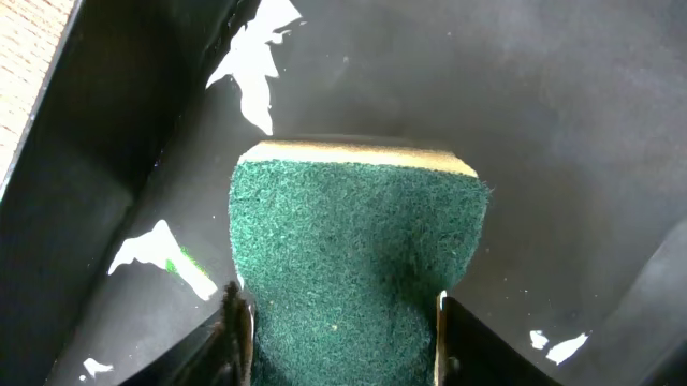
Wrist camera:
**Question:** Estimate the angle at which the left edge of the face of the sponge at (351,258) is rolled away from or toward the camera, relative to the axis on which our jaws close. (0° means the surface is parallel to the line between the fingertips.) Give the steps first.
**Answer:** Normal (right, down, forward): x=-0.04, y=0.27, z=-0.96
Line between the fingertips: x=1.00, y=0.01, z=0.00
Result: 2 degrees away from the camera

